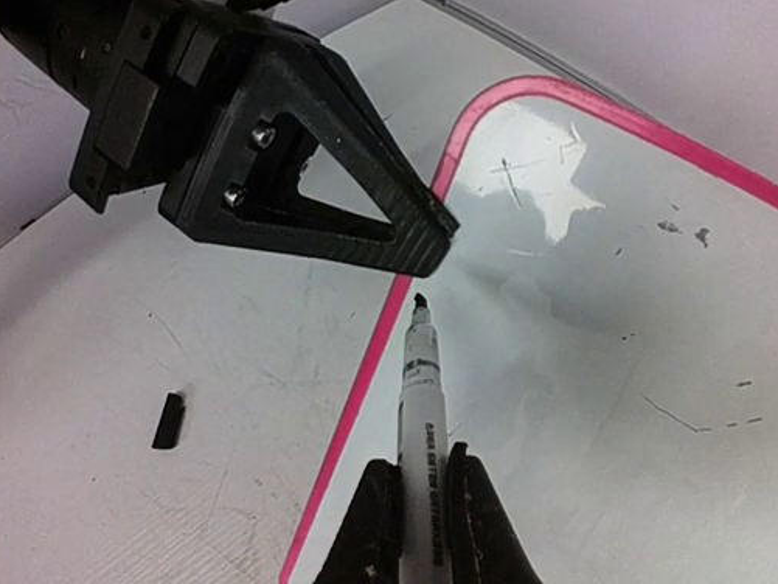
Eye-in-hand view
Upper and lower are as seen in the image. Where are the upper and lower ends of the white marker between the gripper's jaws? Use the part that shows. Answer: <422, 294> and <424, 583>
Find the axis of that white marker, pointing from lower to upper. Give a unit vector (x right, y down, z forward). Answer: [0.05, -0.61, 0.79]
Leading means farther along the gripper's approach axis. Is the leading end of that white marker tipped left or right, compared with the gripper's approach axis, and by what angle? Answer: 0 deg
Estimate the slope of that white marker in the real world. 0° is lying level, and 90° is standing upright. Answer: 24 deg
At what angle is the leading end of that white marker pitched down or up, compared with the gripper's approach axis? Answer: Up by 3 deg
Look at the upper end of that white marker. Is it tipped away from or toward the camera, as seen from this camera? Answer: Away from the camera
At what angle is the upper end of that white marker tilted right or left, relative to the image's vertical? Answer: Left by 1 deg
